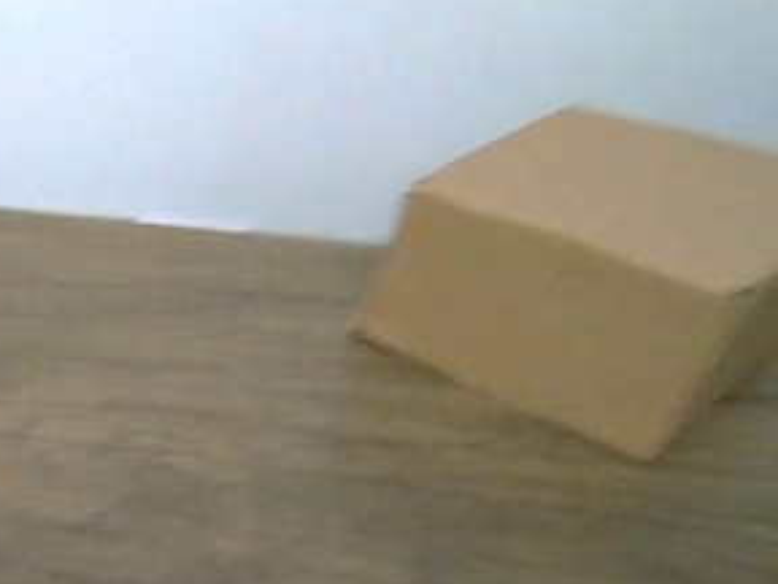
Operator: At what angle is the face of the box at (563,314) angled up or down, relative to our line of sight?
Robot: 21° down
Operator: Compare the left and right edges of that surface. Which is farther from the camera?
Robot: Left
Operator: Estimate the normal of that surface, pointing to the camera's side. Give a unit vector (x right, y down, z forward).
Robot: x=-0.50, y=0.32, z=-0.81
